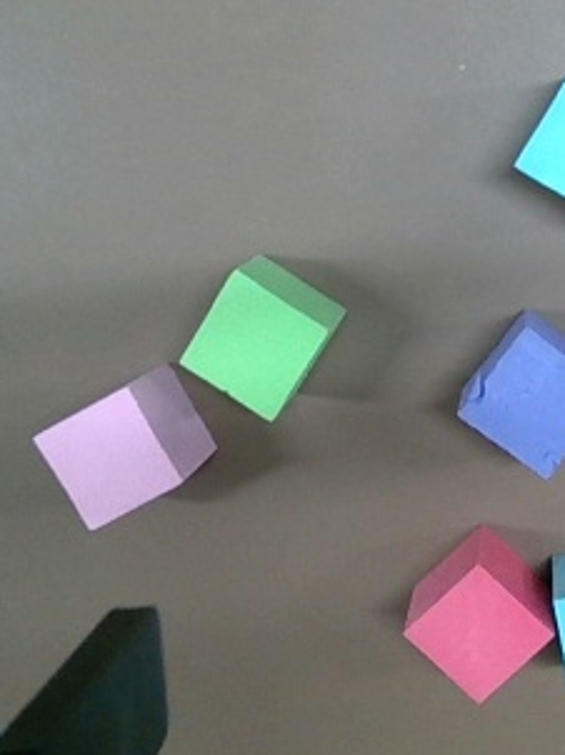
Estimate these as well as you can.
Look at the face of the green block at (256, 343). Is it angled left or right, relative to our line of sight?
left
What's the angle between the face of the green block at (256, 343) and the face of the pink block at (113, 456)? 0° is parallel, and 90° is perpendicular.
1°
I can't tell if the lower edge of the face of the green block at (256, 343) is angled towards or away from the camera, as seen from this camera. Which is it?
away from the camera
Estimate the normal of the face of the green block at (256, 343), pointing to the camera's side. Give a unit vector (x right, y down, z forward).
[-0.25, 0.23, -0.94]
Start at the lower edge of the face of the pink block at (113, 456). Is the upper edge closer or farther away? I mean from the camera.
closer
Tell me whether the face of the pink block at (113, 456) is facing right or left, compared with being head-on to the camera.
left
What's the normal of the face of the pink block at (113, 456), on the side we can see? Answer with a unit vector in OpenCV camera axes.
[-0.24, 0.25, -0.94]
